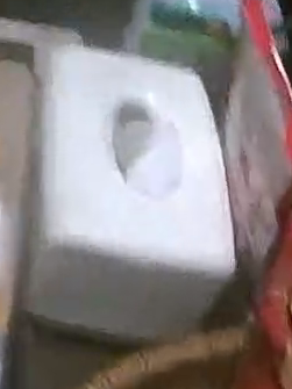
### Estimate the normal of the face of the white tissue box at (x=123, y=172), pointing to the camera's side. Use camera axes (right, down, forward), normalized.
(0.34, -0.64, -0.69)

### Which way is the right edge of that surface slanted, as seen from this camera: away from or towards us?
Away

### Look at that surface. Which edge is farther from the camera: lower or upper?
Upper

